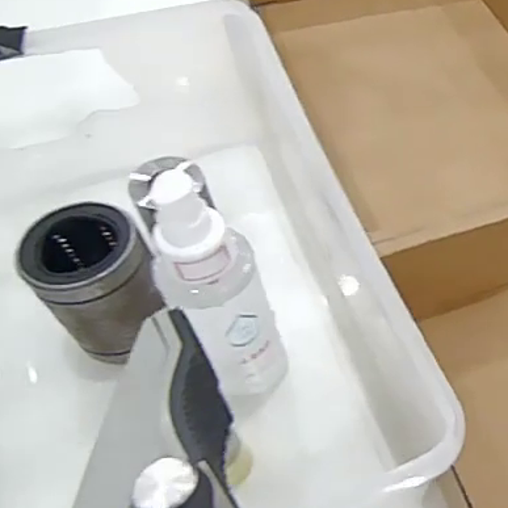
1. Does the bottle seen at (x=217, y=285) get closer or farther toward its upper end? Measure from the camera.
closer
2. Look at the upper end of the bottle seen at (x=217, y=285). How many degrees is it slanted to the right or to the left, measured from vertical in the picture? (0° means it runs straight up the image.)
left by 26 degrees
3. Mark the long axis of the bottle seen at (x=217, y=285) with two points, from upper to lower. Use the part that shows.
(x=161, y=171) and (x=270, y=392)
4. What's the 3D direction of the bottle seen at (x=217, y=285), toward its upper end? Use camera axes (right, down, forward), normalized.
[-0.25, -0.68, -0.69]
